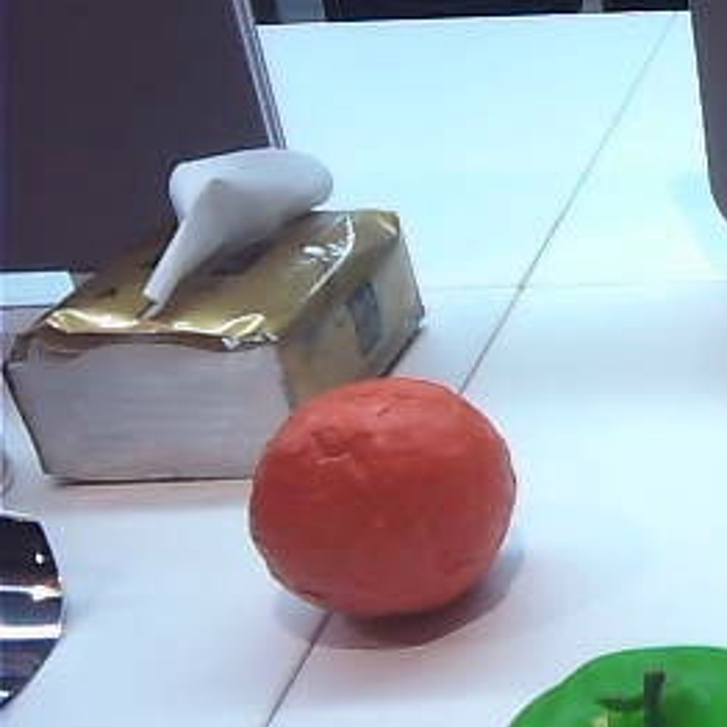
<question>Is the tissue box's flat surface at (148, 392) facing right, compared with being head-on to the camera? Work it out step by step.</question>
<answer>Normal (right, down, forward): (-0.29, 0.47, -0.83)
Result: No</answer>
